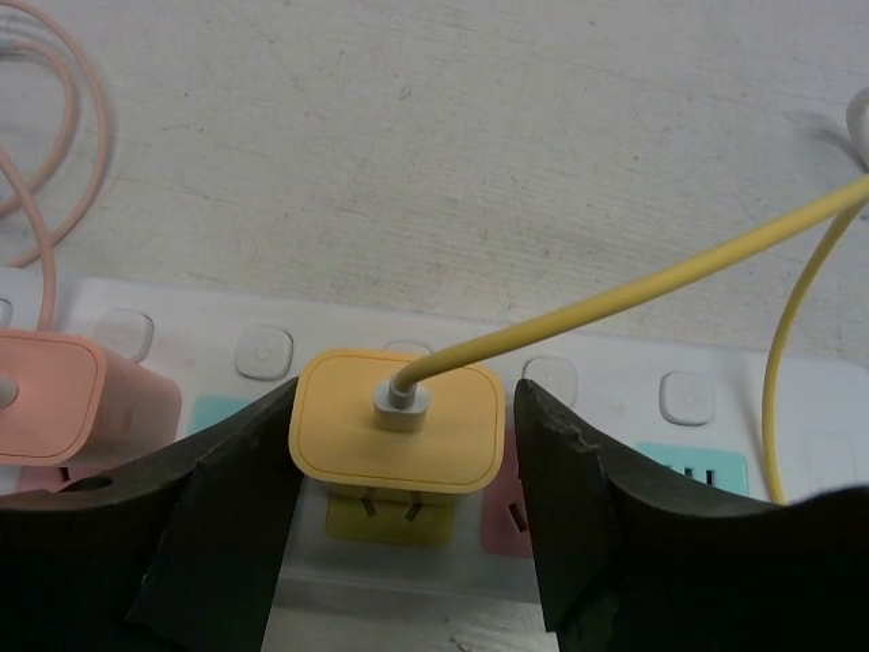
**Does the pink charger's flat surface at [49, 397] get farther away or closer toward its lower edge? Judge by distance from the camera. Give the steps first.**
Normal (right, down, forward): (0.08, -0.32, -0.94)
Result: closer

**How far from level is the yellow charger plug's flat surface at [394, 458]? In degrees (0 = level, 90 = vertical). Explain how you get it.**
Normal (right, down, forward): (0.04, -0.35, -0.94)
Up: (0.05, -0.30, -0.95)
Result: 3°

